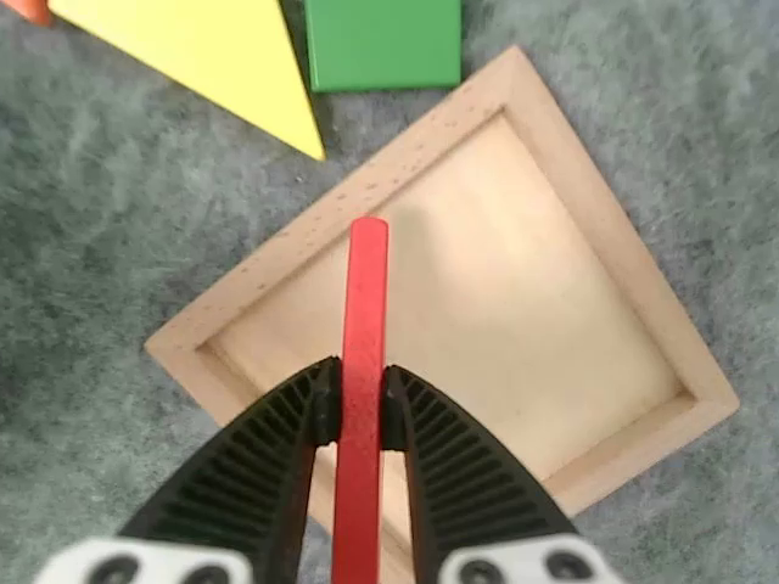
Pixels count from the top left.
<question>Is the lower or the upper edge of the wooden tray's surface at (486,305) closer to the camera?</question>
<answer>Upper.</answer>
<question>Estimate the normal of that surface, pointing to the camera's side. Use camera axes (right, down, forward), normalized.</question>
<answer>(0.05, 0.27, -0.96)</answer>
